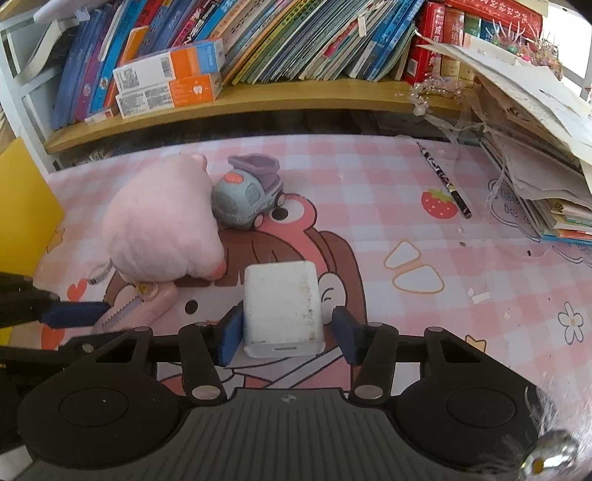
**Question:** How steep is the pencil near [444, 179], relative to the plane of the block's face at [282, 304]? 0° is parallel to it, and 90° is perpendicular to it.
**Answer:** 1 degree

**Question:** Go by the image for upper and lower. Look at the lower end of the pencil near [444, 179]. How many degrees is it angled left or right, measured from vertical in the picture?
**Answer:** Right by 35 degrees

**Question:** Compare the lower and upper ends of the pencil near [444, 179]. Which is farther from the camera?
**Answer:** The upper end

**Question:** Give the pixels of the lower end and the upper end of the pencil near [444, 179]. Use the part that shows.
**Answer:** [469, 218] and [416, 142]

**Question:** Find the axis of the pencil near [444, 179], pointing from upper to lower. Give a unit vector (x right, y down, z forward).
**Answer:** (0.09, 0.76, -0.64)

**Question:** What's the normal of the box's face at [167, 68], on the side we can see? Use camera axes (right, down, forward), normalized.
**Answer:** (0.03, 0.74, -0.67)

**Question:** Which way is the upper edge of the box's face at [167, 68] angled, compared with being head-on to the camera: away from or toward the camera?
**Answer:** Toward the camera

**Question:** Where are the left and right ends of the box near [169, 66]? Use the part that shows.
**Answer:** [115, 83] and [224, 54]

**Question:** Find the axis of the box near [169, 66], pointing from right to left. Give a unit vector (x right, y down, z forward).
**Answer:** (-1.00, 0.05, 0.01)

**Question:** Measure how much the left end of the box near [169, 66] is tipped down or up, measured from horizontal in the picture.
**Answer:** Down by 15 degrees

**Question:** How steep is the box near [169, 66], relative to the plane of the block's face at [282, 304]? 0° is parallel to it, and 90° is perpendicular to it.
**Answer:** 0 degrees

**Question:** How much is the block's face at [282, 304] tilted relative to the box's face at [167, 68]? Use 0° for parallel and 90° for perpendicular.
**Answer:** 86 degrees

